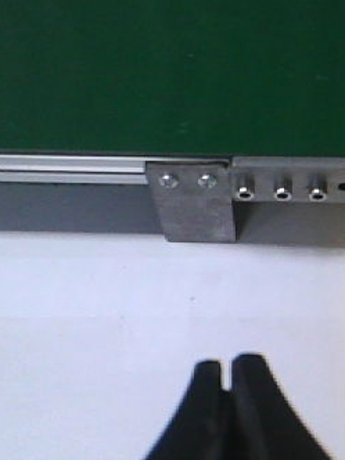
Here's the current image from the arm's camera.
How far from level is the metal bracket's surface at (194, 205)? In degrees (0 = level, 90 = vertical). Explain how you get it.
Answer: Normal (right, down, forward): x=-0.09, y=0.90, z=-0.43
Up: x=-0.13, y=-0.44, z=-0.89
Result: 90°
